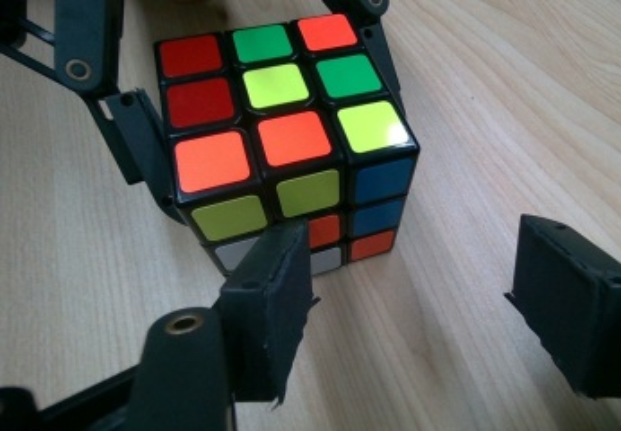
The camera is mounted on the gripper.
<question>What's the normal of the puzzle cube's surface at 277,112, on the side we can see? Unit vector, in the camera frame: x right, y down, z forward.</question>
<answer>[-0.05, -0.45, -0.89]</answer>
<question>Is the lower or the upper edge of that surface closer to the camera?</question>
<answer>The lower edge.</answer>
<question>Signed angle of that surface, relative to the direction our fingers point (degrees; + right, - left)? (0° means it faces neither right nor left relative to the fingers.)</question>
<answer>8</answer>
